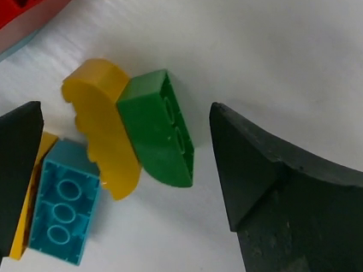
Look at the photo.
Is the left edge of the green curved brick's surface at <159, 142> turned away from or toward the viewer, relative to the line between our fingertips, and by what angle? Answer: 8° away.
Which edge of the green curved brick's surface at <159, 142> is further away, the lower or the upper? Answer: Lower.
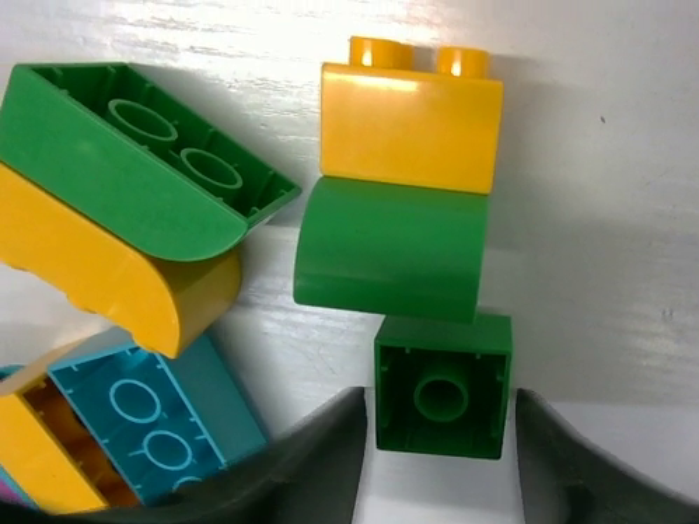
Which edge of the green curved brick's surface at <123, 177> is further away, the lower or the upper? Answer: Lower.
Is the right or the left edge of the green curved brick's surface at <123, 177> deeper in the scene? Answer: Left.
